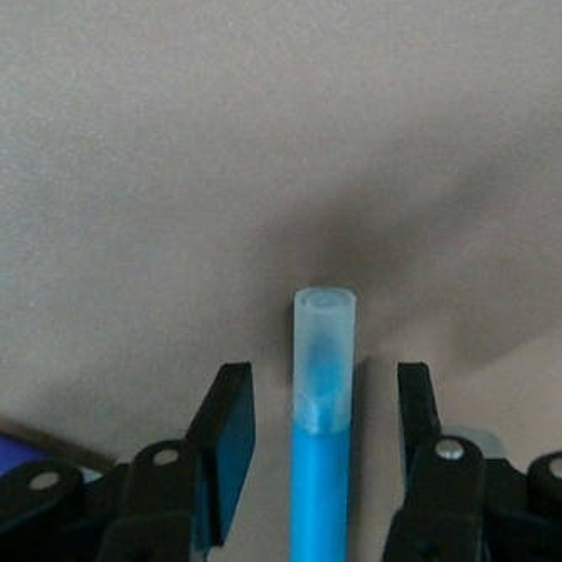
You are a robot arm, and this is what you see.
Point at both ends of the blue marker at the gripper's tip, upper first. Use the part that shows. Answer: x=326, y=288 and x=318, y=561
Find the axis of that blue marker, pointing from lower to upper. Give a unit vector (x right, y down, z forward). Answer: (0.01, -0.93, -0.37)
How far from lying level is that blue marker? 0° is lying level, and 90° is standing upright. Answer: 2 degrees.
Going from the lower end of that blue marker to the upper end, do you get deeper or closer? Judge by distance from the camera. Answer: Closer.
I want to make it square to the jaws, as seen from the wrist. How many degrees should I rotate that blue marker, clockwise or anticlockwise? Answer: Turn it anticlockwise by 3 degrees.
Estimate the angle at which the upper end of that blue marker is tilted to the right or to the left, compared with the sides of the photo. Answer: To the right by 2 degrees.
